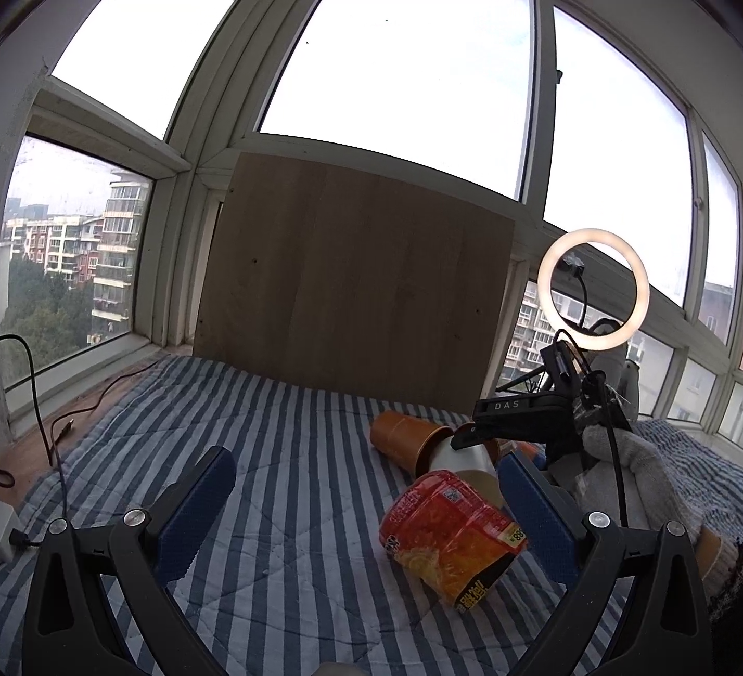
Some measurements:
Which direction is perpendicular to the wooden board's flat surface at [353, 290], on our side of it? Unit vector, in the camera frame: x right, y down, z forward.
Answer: x=0.13, y=0.11, z=-0.98
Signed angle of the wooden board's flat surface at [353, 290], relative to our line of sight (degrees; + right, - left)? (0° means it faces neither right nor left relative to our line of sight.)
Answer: 4
